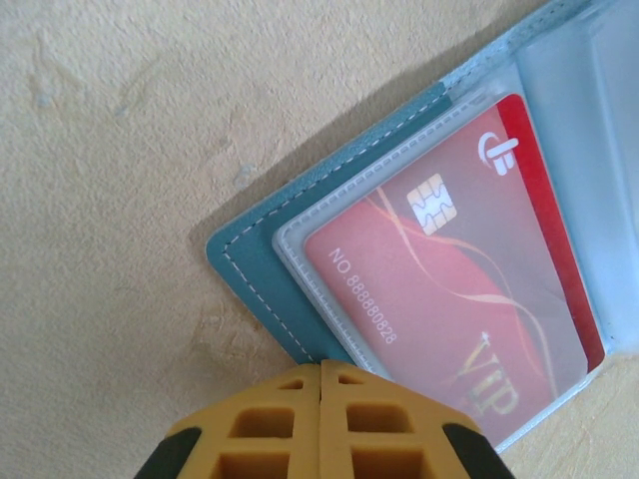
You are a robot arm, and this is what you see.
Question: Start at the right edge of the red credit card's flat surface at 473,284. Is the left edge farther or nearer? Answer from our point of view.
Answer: Nearer

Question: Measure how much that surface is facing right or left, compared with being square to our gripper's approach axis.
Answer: 17 deg right

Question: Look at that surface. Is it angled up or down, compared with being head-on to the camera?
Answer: Down

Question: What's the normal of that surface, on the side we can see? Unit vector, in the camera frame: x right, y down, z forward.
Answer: (0.29, 0.29, -0.91)

